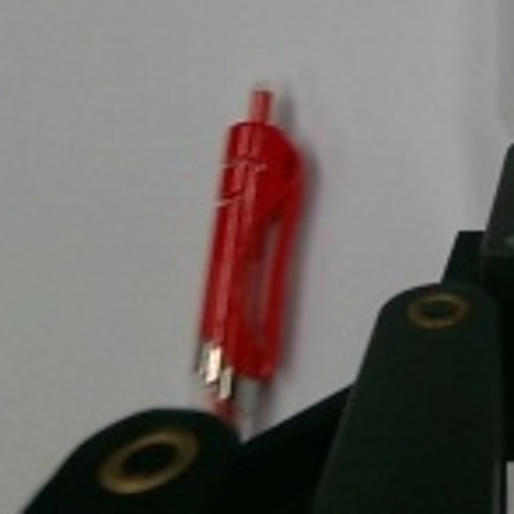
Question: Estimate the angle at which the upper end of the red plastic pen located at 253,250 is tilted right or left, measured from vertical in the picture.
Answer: 8° right.

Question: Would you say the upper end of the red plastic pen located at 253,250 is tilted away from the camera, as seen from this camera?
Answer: Yep.

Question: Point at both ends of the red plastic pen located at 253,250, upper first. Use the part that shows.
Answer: 275,90 and 229,421

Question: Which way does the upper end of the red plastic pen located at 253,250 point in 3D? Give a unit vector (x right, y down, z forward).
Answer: [0.10, -0.98, 0.18]

